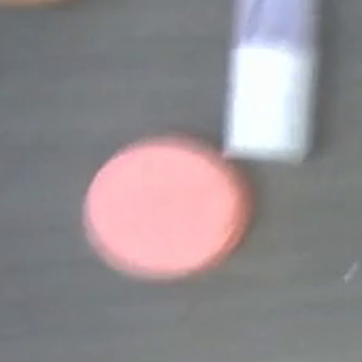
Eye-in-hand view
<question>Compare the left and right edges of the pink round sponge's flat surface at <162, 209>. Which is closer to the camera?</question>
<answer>The right edge.</answer>
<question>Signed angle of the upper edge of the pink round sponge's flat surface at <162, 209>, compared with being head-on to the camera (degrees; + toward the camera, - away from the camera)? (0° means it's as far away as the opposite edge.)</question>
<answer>-3</answer>
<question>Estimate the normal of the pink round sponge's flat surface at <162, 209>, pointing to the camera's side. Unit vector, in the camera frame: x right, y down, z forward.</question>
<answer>x=-0.35, y=-0.08, z=-0.93</answer>
